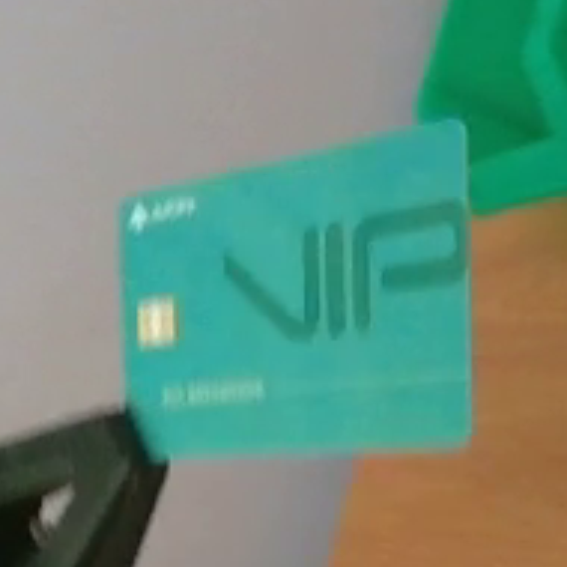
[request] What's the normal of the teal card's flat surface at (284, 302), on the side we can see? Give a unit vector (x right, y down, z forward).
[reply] (-0.57, -0.11, -0.81)
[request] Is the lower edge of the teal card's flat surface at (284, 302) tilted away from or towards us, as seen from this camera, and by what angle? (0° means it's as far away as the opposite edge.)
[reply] Towards us by 7 degrees
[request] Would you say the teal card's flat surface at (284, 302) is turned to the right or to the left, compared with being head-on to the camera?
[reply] To the left
